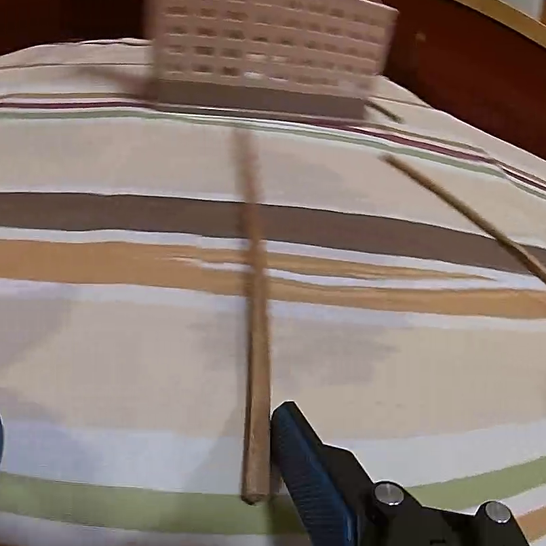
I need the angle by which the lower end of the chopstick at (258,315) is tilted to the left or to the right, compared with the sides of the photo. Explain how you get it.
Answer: Ends: lower (255,504); upper (244,127)
Result: 2 deg right.
